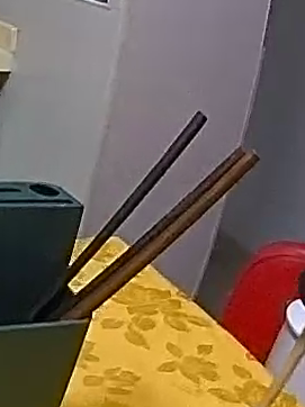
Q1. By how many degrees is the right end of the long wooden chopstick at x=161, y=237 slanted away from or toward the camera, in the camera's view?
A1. 2° toward

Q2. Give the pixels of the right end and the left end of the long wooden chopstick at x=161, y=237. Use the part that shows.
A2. x=252, y=150 and x=64, y=320

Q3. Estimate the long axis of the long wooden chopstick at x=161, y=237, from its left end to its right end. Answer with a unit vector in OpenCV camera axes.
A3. (0.75, -0.66, -0.01)

